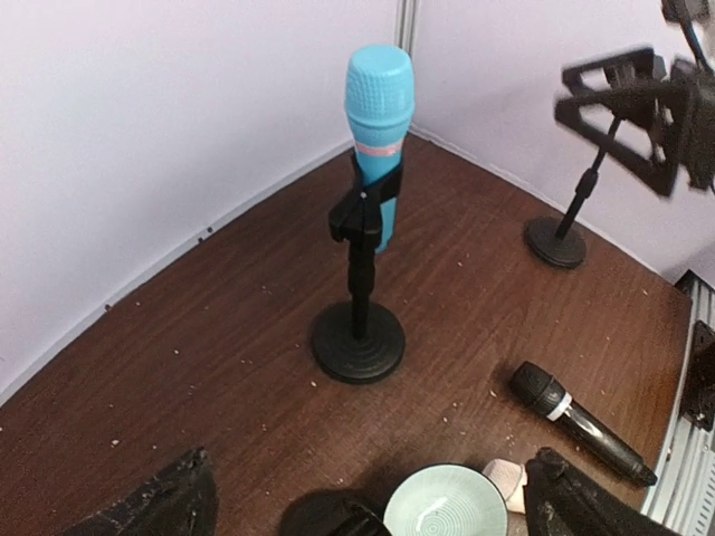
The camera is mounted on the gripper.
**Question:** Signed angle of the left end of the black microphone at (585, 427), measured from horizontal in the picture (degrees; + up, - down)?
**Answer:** 39

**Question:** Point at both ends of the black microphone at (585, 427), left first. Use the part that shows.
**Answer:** (515, 371) and (654, 484)

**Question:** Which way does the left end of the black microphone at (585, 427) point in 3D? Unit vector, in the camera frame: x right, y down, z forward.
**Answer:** [-0.73, -0.58, 0.37]

